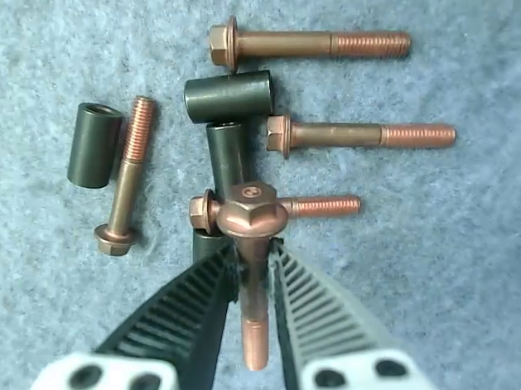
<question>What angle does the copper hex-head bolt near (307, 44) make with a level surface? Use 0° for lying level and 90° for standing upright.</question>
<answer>5°</answer>
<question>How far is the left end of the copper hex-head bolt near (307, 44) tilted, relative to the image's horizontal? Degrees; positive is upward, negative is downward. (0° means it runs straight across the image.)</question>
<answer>0</answer>
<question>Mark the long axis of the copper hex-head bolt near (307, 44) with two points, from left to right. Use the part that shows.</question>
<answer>(209, 44) and (410, 44)</answer>
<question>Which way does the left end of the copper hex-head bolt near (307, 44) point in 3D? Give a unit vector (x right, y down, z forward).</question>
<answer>[-1.00, -0.01, 0.01]</answer>
